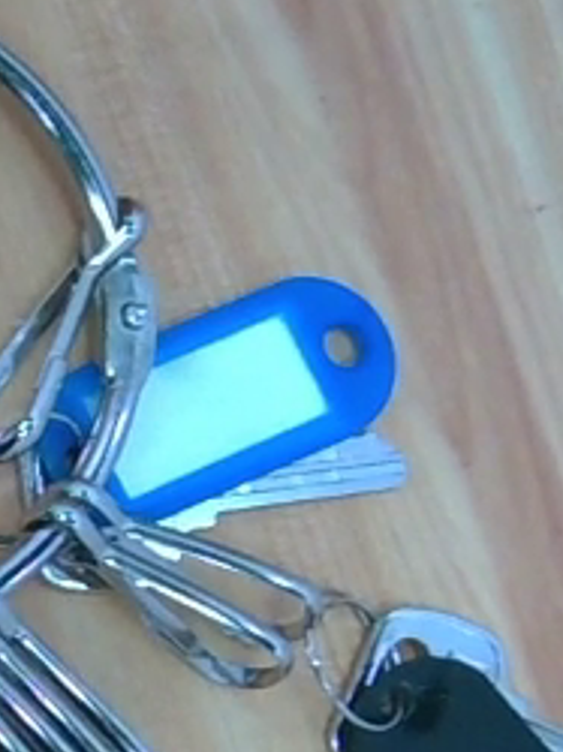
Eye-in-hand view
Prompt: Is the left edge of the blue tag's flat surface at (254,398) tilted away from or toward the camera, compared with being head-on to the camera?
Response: Toward.

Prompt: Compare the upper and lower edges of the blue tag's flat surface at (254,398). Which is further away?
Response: Upper.

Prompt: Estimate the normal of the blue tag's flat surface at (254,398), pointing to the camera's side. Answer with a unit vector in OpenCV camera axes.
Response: (0.51, -0.22, -0.83)

